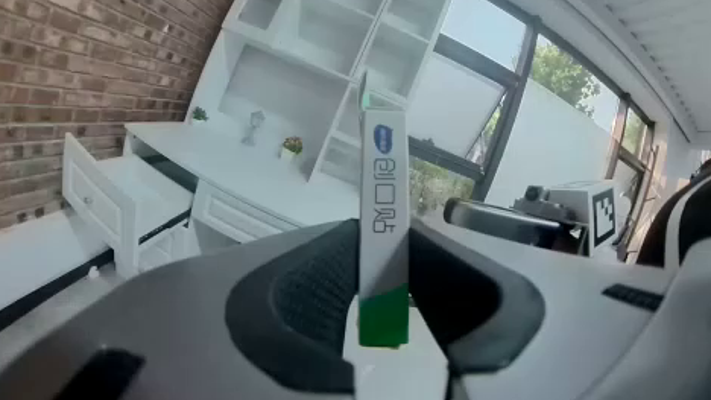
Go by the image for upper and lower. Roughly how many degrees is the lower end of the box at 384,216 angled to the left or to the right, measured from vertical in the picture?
left by 1°
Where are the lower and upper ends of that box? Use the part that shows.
382,349 and 385,99
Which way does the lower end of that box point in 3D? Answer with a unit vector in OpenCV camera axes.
[-0.03, 1.00, 0.05]
